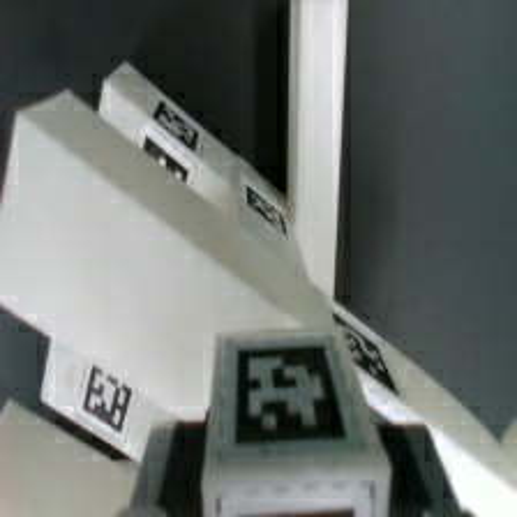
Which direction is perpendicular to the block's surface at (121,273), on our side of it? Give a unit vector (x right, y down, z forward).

x=0.09, y=0.36, z=-0.93

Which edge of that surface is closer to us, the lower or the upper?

upper

